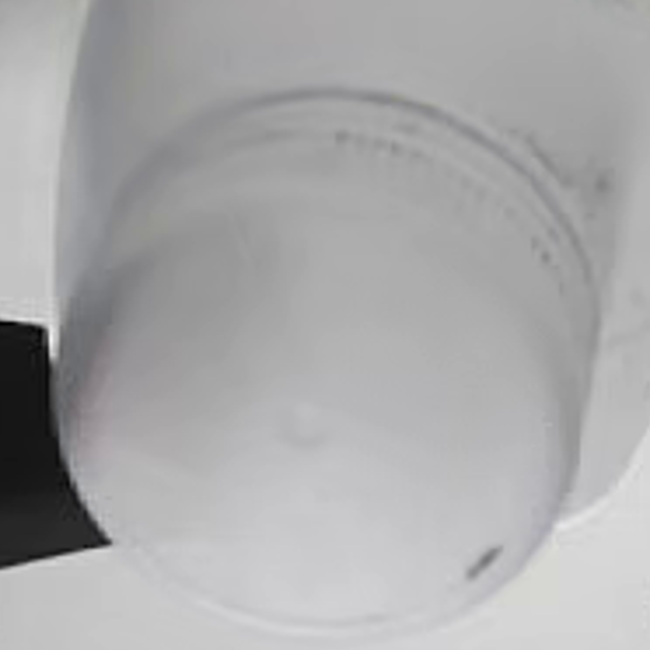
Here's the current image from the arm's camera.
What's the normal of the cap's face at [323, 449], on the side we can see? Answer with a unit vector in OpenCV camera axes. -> [-0.13, 0.52, -0.85]
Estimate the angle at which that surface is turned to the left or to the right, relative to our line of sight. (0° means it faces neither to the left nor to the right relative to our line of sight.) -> left by 9°
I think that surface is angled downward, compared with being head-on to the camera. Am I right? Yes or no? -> yes
